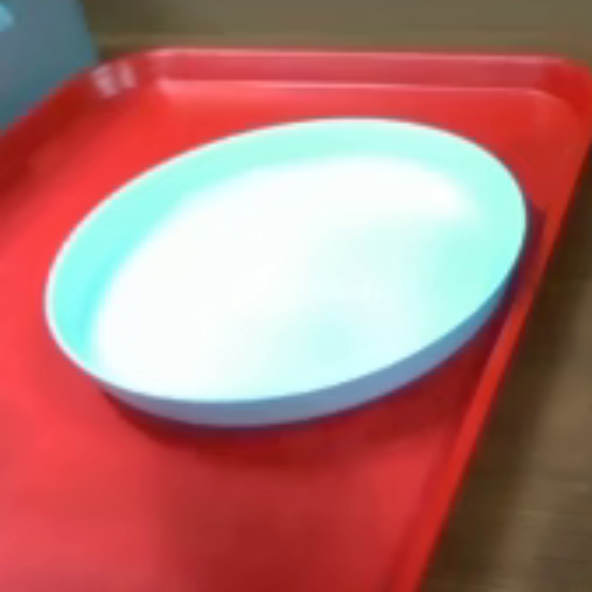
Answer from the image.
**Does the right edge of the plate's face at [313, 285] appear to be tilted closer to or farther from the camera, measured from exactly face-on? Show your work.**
Normal (right, down, forward): x=-0.19, y=-0.79, z=-0.58
Result: closer

